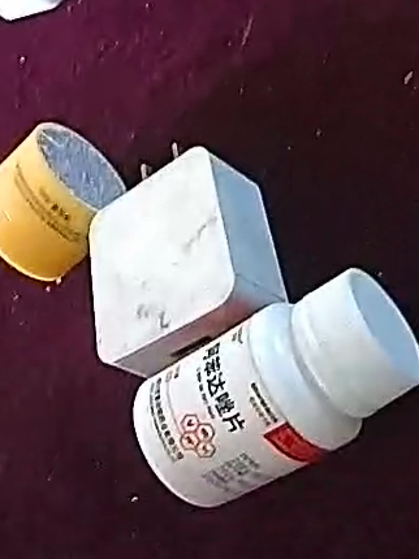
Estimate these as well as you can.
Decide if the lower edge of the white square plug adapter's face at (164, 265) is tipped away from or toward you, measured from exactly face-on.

toward me

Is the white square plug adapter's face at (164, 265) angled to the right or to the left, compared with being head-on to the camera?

to the left

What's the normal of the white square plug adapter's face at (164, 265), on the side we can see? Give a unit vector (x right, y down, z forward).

(-0.62, -0.32, -0.71)

